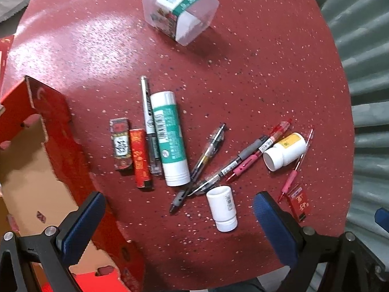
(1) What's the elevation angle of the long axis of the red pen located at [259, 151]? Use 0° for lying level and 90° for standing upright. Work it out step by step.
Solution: Ends: right [290, 118]; left [226, 182]
Axis, left to right (right, down, forward): [0.77, -0.63, 0.11]
Up: [0.15, 0.03, -0.99]
Result: 1 degree
